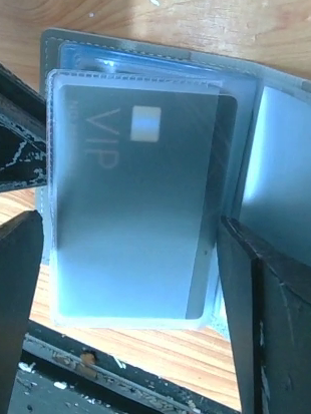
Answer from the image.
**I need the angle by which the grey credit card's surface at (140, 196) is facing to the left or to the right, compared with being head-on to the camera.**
Left by 4 deg.

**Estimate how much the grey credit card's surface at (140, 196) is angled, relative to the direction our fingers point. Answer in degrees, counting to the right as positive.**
-3

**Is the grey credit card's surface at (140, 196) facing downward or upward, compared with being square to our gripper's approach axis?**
Up.

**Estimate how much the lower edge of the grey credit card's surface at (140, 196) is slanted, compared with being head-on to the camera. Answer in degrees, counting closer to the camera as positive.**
-25

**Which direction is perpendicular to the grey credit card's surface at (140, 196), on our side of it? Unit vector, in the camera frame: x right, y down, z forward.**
x=-0.04, y=0.45, z=-0.89

